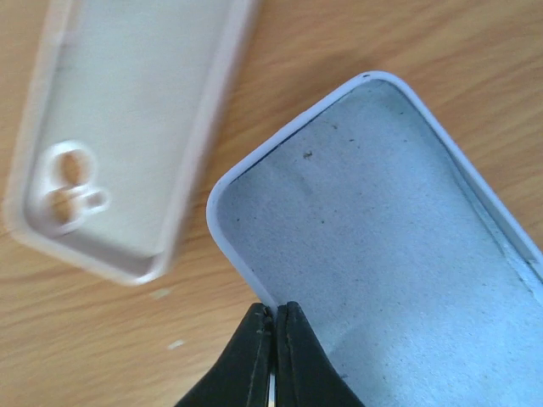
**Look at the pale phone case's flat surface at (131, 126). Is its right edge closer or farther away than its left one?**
Closer.

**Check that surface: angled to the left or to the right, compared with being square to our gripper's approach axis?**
Left.

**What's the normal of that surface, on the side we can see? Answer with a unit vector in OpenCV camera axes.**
[-0.18, 0.06, -0.98]

